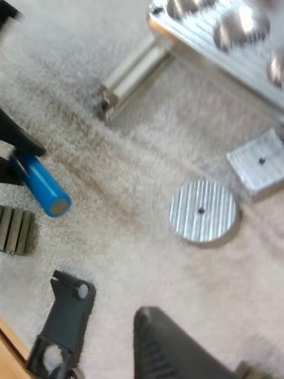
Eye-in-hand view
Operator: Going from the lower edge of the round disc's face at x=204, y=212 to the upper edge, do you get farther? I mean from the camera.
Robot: Yes.
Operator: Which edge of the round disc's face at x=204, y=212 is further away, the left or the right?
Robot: Left.
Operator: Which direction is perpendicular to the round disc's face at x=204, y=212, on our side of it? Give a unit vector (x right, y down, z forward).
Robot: x=-0.27, y=-0.32, z=-0.91
